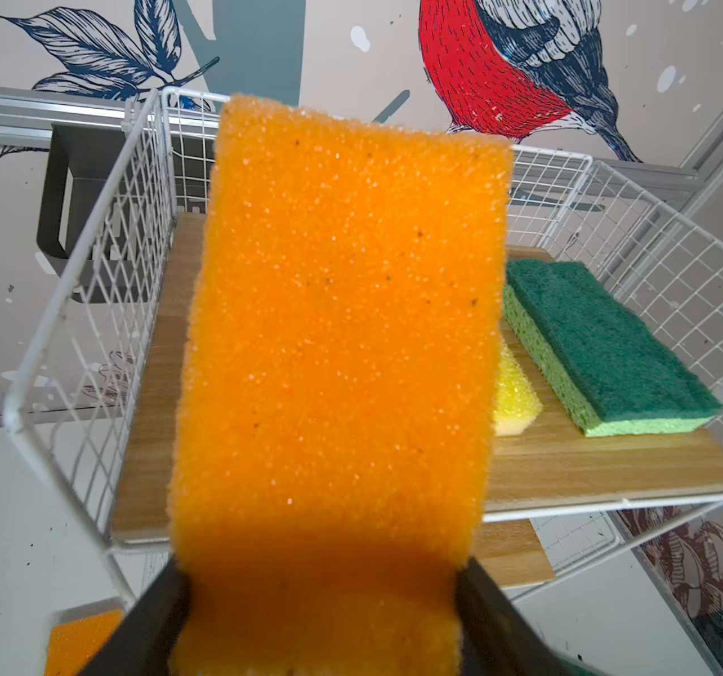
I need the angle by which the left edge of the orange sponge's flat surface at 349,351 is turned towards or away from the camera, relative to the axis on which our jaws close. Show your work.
Normal (right, down, forward): x=0.16, y=-0.04, z=-0.99
Line between the fingertips: x=0.99, y=0.00, z=0.12
Result: Towards by 2 deg.

